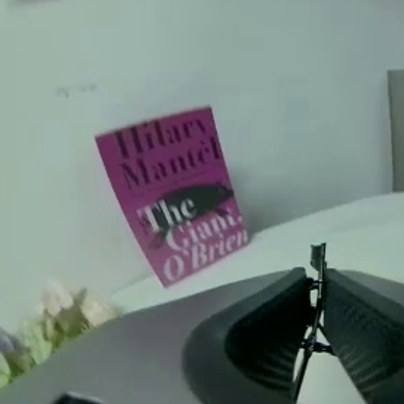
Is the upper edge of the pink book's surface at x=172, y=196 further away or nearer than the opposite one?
nearer

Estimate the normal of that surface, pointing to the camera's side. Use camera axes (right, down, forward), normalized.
x=0.23, y=0.28, z=-0.93

